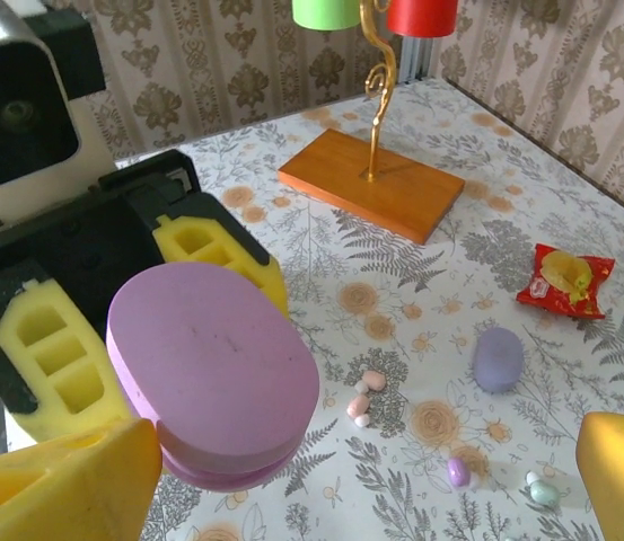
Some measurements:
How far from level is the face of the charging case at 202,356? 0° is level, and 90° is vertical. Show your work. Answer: Normal (right, down, forward): (0.24, -0.71, -0.66)
Up: (-0.04, -0.65, -0.76)
Result: 17 degrees
